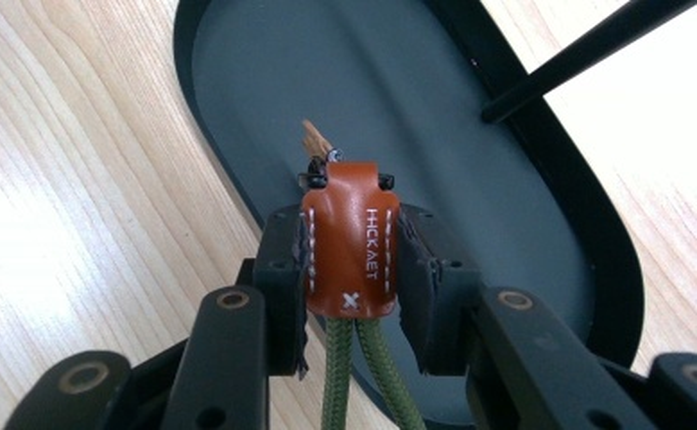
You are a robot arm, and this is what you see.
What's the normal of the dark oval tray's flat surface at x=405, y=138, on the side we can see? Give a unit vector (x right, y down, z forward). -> [0.12, -0.07, -0.99]
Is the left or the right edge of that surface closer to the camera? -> The left edge
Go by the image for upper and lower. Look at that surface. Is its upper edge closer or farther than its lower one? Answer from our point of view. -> Farther
